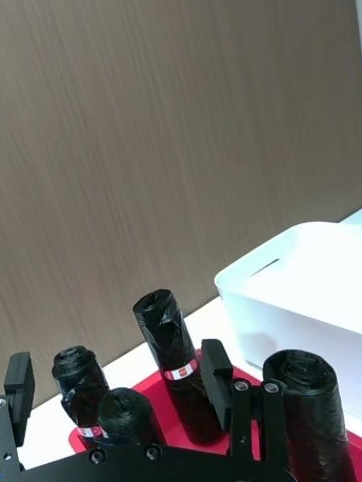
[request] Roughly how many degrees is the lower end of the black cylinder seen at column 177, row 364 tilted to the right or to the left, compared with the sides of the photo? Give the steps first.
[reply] Ends: lower column 206, row 444; upper column 151, row 292
Result: to the right by 20 deg
